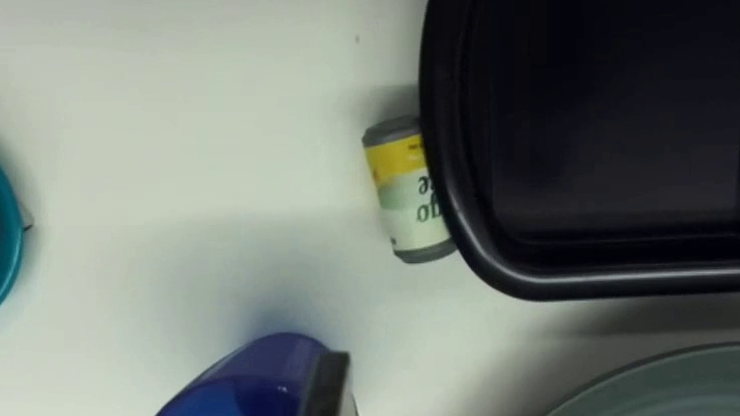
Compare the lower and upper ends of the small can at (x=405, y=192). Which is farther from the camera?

lower

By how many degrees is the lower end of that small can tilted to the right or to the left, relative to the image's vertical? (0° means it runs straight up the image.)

right by 15°

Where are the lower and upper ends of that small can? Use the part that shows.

(x=424, y=262) and (x=386, y=120)

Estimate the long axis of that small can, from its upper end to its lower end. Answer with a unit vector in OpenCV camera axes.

x=0.26, y=0.95, z=0.19

